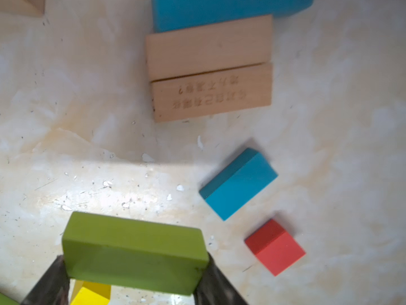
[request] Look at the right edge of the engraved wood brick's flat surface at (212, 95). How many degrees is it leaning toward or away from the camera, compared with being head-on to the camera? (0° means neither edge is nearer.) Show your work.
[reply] Normal (right, down, forward): x=0.34, y=0.22, z=-0.91
Result: away by 23°
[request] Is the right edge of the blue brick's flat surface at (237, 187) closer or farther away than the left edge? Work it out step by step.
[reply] Normal (right, down, forward): x=0.34, y=0.24, z=-0.91
Result: farther away
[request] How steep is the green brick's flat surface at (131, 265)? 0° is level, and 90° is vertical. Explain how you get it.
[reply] Normal (right, down, forward): x=0.25, y=0.46, z=-0.85
Up: x=0.34, y=0.25, z=-0.91
Result: 14°
